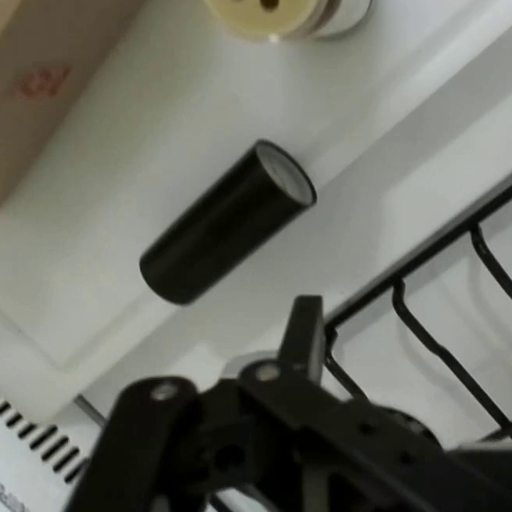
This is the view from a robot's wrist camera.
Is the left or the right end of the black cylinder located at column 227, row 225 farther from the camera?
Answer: the left end
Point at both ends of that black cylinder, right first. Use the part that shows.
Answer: column 295, row 160 and column 155, row 293
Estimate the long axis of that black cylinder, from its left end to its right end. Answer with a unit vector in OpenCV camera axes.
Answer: [0.65, -0.60, -0.47]
